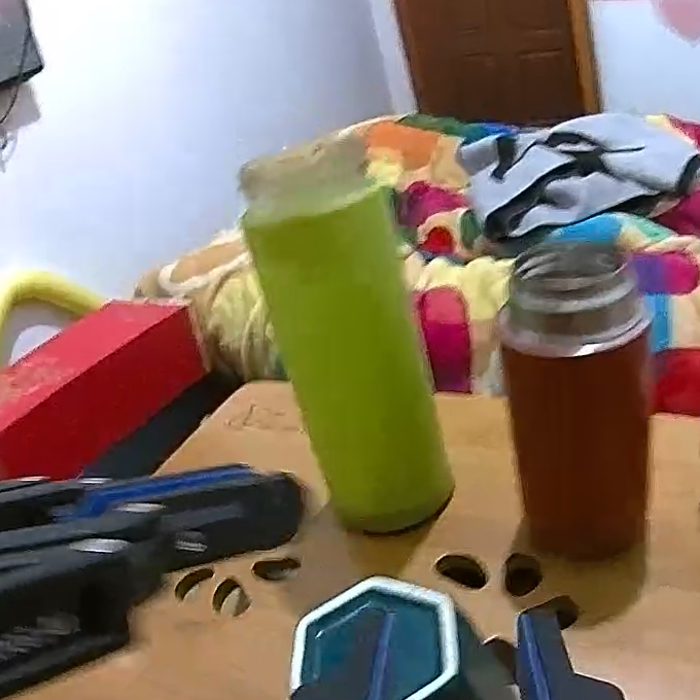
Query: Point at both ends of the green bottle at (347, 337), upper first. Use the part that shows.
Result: (296, 146) and (402, 528)
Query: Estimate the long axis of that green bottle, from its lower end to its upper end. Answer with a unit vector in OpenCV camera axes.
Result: (-0.25, -0.87, -0.43)
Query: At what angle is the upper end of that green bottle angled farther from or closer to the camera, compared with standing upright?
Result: 1 deg farther
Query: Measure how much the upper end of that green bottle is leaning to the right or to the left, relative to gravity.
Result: 1 deg right
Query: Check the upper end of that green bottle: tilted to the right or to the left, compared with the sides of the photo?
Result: left
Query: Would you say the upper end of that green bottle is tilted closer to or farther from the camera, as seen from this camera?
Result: closer
